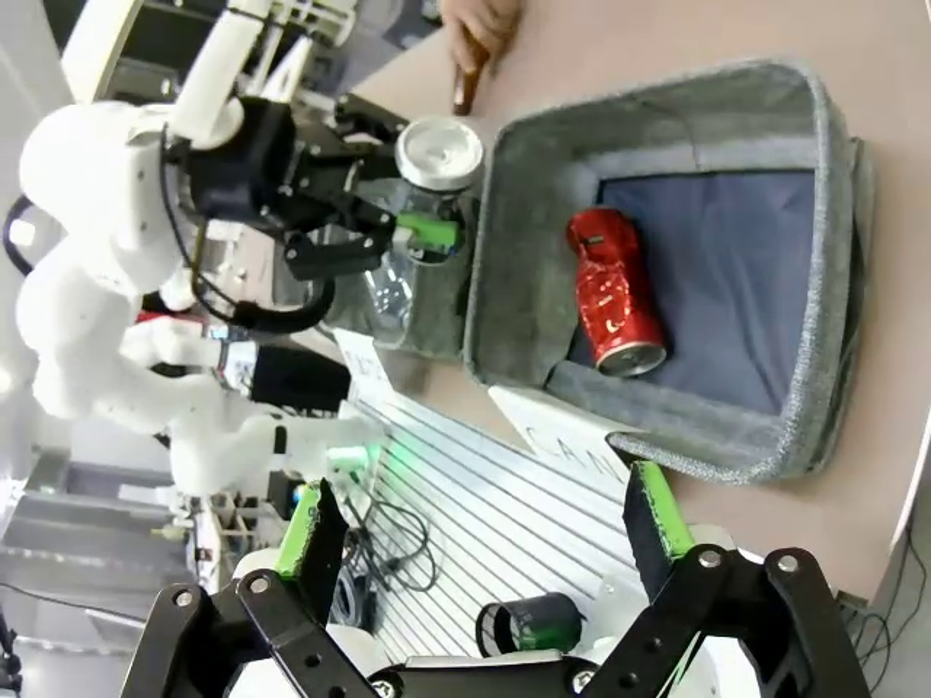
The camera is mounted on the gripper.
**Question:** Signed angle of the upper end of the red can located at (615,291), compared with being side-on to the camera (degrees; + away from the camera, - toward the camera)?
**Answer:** 22

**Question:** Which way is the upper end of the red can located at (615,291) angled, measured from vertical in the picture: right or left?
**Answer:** Left.

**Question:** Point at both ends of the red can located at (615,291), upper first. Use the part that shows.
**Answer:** (594,208) and (633,375)

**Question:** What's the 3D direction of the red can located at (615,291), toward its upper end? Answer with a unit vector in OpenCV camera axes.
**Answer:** x=-0.11, y=-0.94, z=0.31

